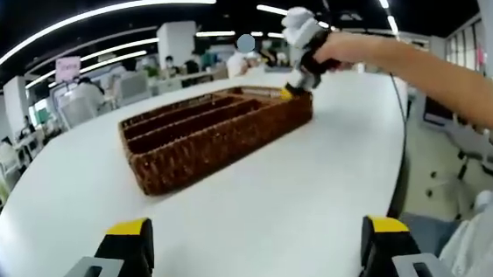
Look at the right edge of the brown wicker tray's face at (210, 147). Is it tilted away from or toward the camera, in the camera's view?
Away
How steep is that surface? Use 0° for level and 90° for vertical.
87 degrees
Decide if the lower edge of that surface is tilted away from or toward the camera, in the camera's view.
Away
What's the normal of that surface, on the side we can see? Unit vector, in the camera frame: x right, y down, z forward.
x=0.65, y=0.19, z=-0.73
